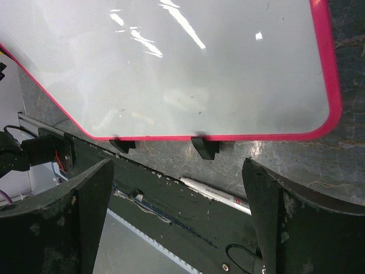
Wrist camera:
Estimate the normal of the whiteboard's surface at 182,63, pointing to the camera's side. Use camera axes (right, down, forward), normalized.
(-0.49, 0.70, -0.53)

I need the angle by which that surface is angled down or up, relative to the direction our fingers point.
Down by 3°.

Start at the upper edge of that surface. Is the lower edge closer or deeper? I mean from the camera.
Deeper.

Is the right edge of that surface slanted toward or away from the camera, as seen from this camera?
Toward.

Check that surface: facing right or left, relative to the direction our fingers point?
Left.

